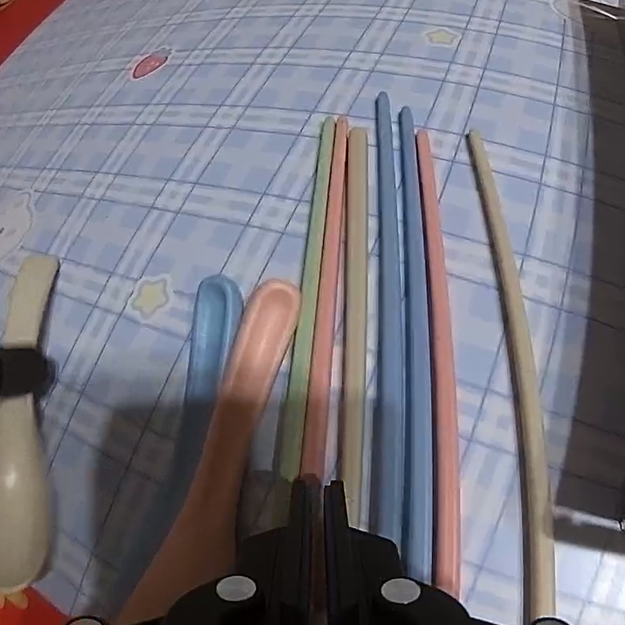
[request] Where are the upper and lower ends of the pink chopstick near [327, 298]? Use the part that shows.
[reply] [342, 117] and [310, 480]
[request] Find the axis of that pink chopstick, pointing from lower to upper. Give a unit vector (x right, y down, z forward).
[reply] [0.09, -0.90, 0.43]
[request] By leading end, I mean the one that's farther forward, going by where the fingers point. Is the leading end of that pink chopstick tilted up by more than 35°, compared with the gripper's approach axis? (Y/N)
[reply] Y
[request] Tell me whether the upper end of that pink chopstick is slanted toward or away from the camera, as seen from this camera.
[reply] Away from the camera
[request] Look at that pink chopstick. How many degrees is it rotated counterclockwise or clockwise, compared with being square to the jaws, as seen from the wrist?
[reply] 6° clockwise
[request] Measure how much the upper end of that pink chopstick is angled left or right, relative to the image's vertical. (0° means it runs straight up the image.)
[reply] 5° right
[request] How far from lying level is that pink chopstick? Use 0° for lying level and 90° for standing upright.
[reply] 1°
